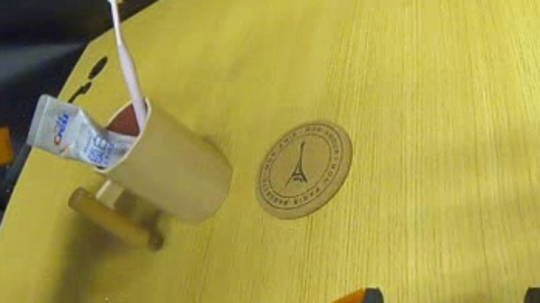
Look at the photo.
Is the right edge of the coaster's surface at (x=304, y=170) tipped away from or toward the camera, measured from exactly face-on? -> toward
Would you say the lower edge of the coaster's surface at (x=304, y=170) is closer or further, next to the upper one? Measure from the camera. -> closer
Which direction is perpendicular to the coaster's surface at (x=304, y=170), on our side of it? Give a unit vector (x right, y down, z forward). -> x=-0.65, y=-0.49, z=-0.59
